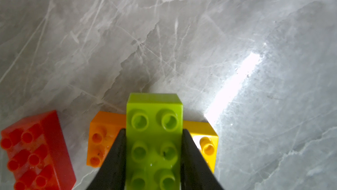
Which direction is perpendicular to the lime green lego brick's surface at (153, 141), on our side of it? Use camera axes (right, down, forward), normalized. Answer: (0.11, 0.18, -0.98)
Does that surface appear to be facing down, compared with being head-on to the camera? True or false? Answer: true
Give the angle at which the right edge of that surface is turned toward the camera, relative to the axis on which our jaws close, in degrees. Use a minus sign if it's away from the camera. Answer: -1
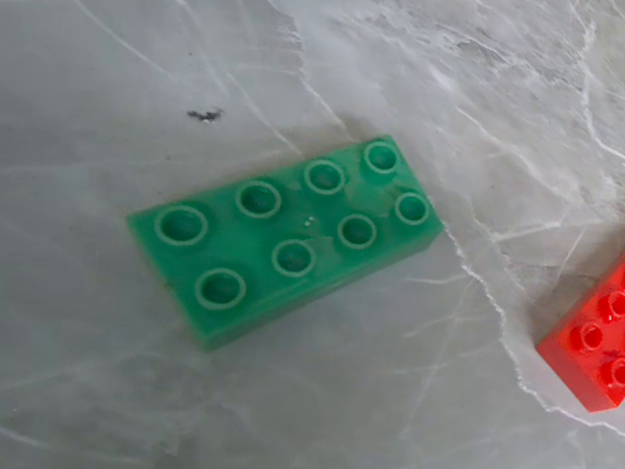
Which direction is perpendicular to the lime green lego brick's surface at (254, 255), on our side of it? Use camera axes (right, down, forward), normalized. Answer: (0.12, -0.32, -0.94)
